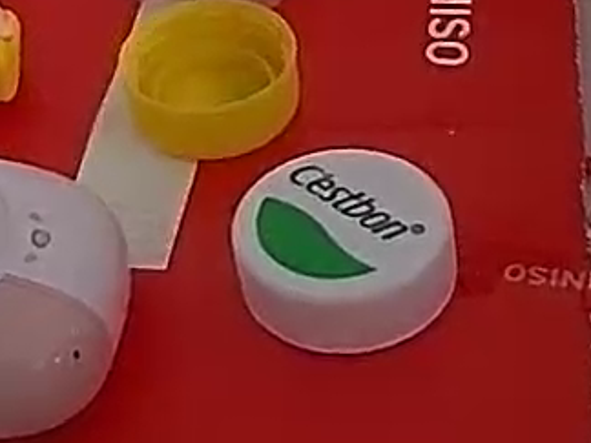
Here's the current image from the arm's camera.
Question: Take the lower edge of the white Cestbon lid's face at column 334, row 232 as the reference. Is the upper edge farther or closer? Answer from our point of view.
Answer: farther

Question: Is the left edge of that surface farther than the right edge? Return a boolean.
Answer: true

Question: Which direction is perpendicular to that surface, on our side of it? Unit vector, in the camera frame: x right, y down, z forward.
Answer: x=-0.14, y=-0.66, z=-0.74

